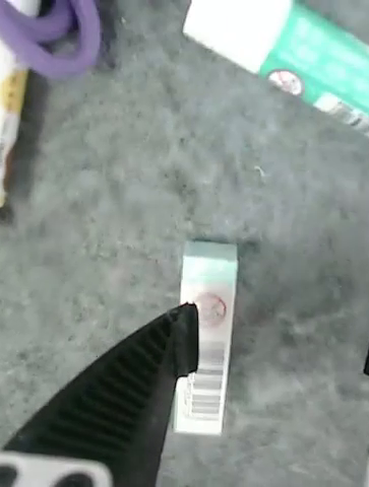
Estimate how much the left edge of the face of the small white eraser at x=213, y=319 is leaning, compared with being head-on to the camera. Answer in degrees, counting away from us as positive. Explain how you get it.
Normal (right, down, forward): x=-0.13, y=0.29, z=-0.95
Result: 4
